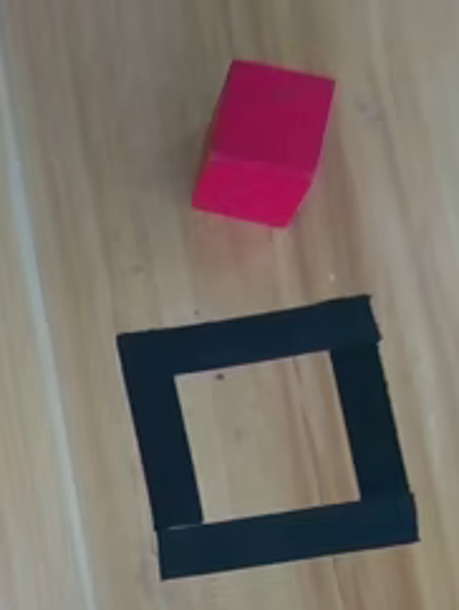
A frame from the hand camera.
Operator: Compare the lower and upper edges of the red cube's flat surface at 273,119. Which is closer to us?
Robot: lower
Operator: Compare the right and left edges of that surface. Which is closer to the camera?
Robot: left
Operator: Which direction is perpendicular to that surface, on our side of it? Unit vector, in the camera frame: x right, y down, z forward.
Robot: x=0.20, y=-0.40, z=-0.89
